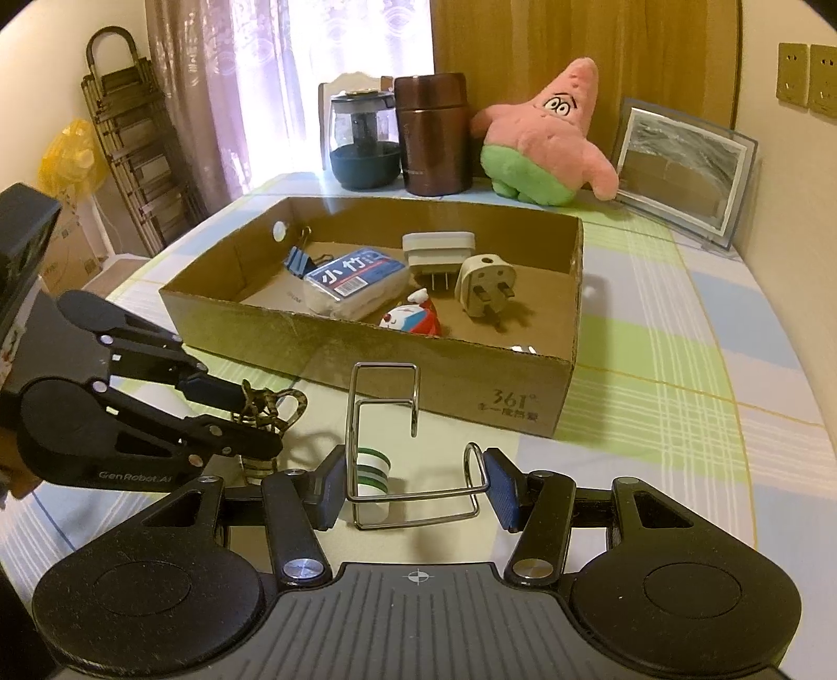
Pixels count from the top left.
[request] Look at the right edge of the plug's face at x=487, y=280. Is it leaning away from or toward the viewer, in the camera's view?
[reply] Away
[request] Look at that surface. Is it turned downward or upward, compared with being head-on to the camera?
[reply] Down
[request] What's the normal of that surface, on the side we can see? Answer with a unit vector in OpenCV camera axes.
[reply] x=0.27, y=0.61, z=-0.74
